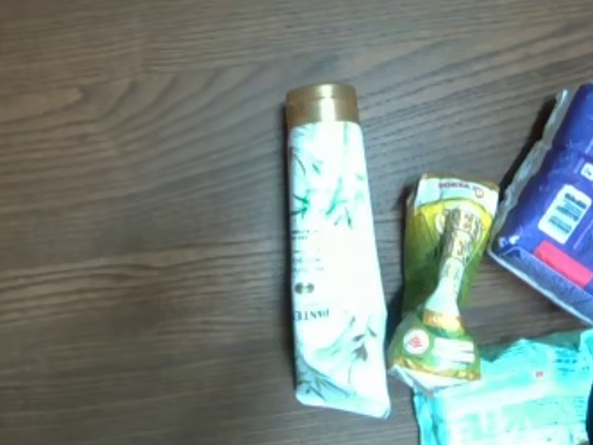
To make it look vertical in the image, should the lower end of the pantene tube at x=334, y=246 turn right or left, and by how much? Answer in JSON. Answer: {"turn": "left", "degrees": 3}
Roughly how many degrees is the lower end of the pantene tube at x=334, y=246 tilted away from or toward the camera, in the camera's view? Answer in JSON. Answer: {"direction": "none", "degrees": 0}
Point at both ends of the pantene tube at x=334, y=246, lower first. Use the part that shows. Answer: x=342, y=418 and x=326, y=84
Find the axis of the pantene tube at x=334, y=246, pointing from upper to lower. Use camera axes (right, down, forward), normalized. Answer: (0.04, 1.00, -0.05)
